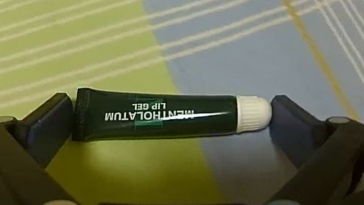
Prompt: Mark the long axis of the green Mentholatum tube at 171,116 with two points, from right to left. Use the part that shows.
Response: 271,113 and 72,115

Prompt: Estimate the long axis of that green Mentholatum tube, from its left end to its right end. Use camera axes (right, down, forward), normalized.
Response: (1.00, -0.02, -0.01)

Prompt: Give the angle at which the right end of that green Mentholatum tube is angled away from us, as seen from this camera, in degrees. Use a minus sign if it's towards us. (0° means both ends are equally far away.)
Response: -2

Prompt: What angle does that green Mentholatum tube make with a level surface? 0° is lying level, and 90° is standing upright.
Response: 3 degrees

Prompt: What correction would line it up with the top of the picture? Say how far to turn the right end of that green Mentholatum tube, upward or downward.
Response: turn it 1 degree downward

